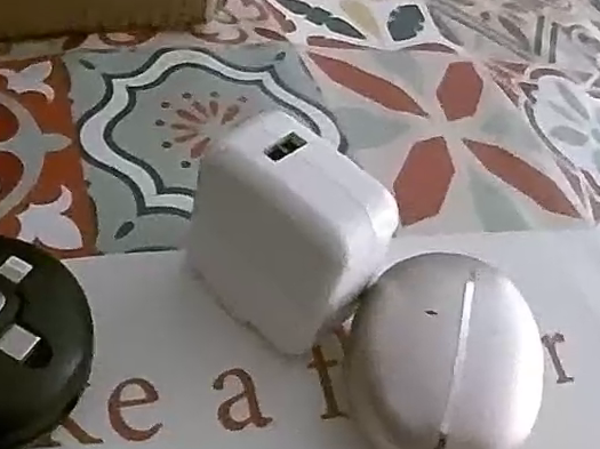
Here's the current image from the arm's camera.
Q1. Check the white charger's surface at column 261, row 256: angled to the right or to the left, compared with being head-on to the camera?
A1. Left

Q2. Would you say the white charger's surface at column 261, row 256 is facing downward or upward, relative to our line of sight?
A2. Down

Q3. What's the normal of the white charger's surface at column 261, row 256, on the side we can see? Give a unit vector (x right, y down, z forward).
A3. (-0.59, 0.42, -0.68)

